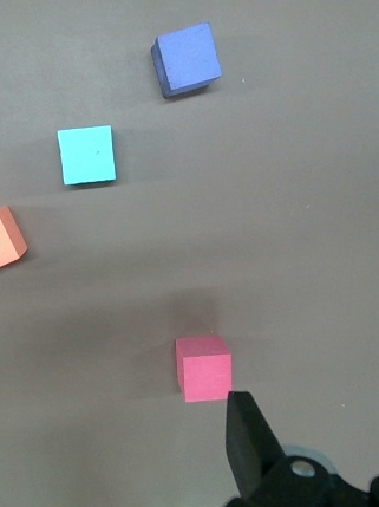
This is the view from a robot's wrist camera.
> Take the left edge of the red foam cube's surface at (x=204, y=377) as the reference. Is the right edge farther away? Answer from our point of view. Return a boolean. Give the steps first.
Normal (right, down, forward): (0.16, 0.20, -0.97)
Result: true
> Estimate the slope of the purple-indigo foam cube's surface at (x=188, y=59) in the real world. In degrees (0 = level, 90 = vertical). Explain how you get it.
Normal (right, down, forward): (0.09, 0.24, -0.97)
Up: (0.19, 0.21, -0.96)
Result: 6°
